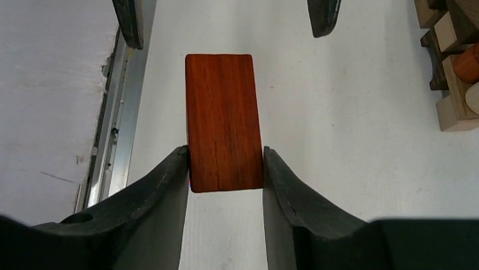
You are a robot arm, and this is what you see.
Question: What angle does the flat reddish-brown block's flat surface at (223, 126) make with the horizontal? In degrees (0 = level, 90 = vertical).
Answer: 10 deg

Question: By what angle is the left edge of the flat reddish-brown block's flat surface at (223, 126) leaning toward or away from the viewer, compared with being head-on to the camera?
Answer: toward the viewer by 7 deg

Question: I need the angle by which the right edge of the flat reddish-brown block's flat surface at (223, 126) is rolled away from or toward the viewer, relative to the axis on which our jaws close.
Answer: away from the viewer by 9 deg

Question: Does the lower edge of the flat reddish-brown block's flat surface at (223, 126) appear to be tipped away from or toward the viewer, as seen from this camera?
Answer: toward the viewer

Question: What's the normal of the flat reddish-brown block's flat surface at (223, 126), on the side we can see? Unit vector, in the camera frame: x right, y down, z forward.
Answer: x=0.15, y=-0.26, z=-0.95

